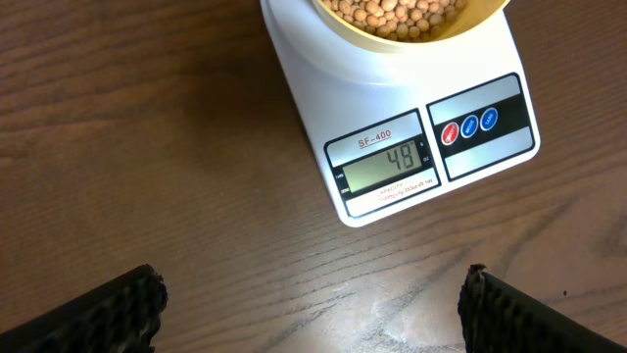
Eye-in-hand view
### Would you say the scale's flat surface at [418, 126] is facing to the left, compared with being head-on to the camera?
No

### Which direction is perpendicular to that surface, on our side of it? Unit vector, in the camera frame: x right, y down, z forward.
[0.08, 0.12, -0.99]

